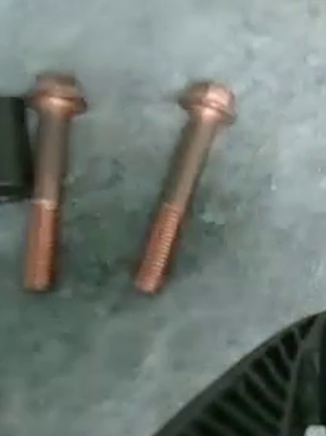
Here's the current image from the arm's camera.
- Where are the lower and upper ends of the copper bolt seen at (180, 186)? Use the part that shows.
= (141, 292) and (217, 83)
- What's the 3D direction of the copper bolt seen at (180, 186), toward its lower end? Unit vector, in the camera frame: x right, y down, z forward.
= x=-0.32, y=0.94, z=-0.14
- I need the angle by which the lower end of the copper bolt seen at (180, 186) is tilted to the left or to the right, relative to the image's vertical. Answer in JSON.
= {"direction": "left", "degrees": 20}
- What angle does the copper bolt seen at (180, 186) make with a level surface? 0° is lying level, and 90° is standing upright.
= 4 degrees
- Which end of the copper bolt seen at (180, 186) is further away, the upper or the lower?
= the upper end
